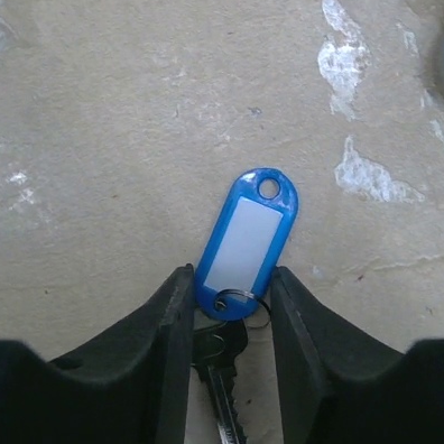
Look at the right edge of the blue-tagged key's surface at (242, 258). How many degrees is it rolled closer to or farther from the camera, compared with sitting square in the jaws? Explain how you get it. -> Normal (right, down, forward): [-0.01, 0.02, -1.00]
Line between the fingertips: [1.00, 0.00, -0.03]
Result: Farther from the camera by 1 deg.
